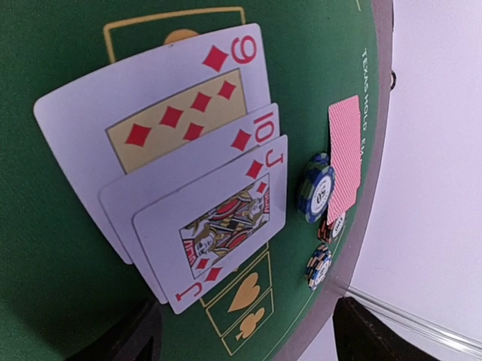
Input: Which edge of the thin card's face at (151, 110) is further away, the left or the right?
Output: Right
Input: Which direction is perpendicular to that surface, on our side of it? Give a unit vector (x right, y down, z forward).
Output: (0.73, 0.30, -0.62)
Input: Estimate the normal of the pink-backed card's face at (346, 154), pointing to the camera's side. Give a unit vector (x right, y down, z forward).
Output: (0.71, 0.16, -0.69)
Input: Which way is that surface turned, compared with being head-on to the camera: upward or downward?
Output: Down
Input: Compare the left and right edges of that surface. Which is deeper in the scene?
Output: Right
